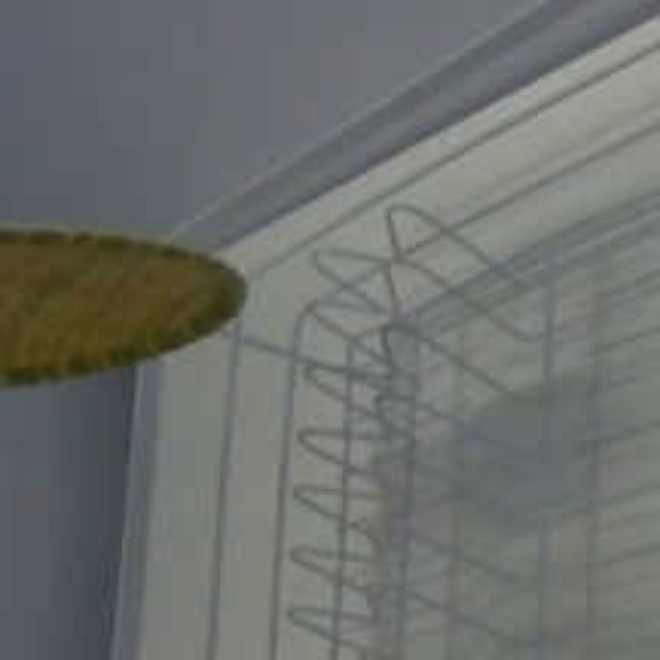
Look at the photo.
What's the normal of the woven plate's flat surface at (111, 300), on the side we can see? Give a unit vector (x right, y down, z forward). (0.28, 0.73, -0.62)
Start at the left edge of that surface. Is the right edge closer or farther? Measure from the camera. Farther
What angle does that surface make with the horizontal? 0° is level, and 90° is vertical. 79°
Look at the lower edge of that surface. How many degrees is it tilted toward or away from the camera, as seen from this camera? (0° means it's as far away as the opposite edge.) 48° away from the camera
